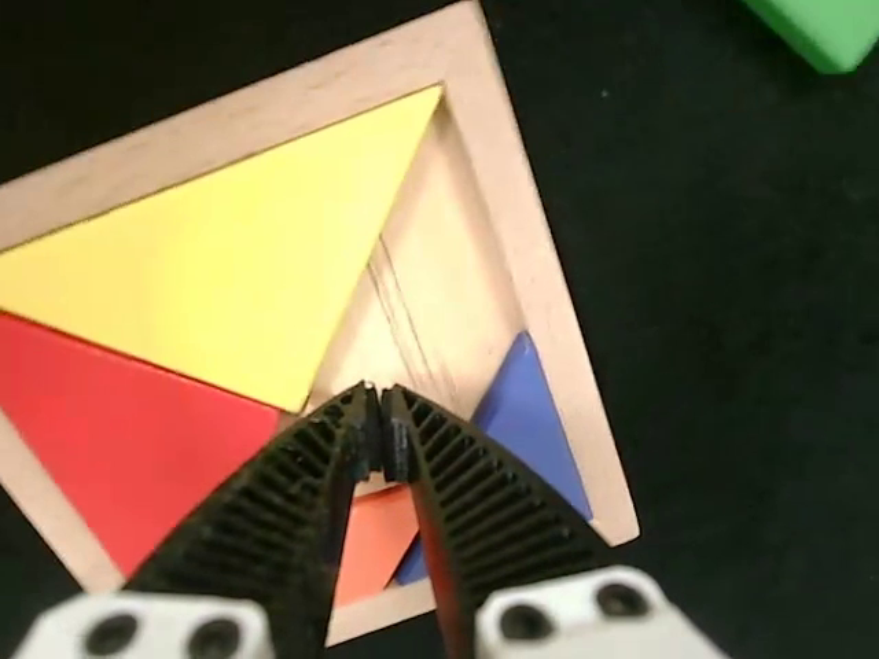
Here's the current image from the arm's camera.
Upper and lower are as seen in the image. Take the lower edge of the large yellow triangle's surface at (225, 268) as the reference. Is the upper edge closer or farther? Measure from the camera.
closer
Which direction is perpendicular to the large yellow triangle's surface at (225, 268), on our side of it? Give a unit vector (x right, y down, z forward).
x=0.13, y=0.34, z=-0.93
